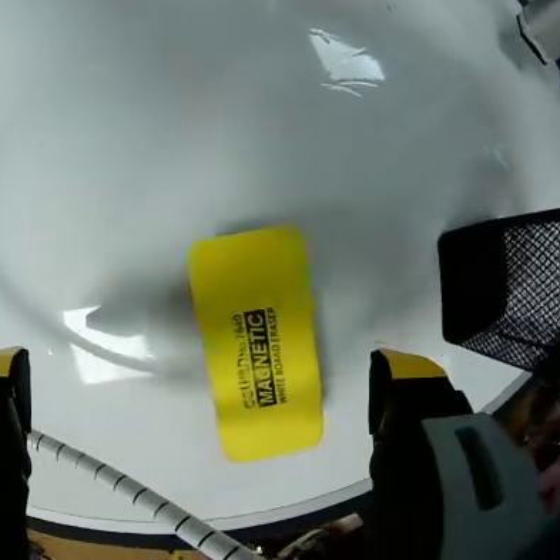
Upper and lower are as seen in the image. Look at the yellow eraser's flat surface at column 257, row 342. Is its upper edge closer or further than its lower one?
closer

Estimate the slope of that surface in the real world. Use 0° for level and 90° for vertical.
2 degrees

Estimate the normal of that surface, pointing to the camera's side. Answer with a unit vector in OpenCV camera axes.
(0.18, 0.08, -0.98)

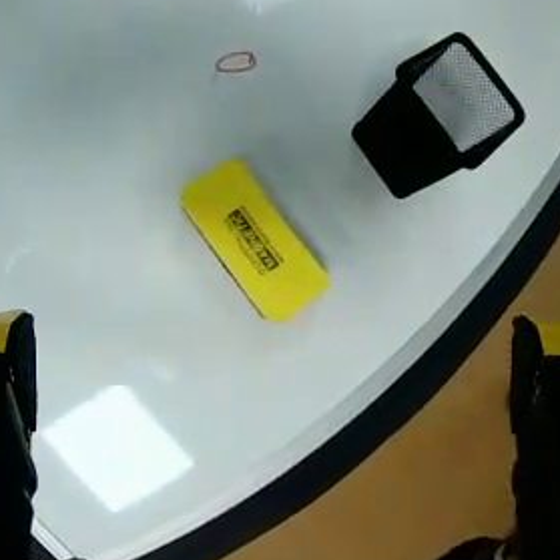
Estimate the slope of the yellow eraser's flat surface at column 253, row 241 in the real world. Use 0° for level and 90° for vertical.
1 degree

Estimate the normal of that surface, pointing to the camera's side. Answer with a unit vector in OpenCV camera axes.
(0.17, -0.05, -0.98)

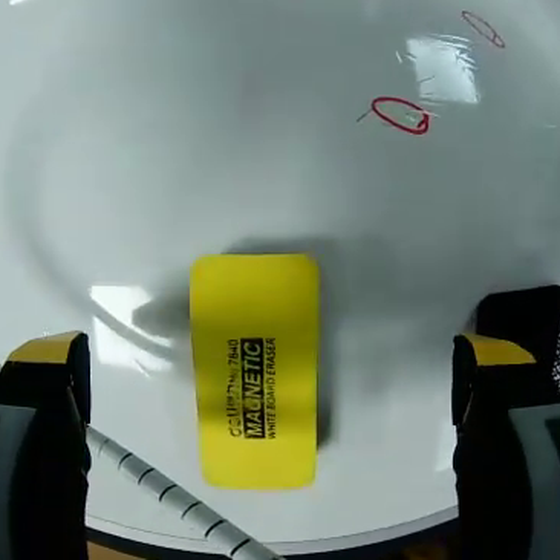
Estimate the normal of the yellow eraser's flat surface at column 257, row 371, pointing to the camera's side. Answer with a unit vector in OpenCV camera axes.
(0.03, 0.06, -1.00)

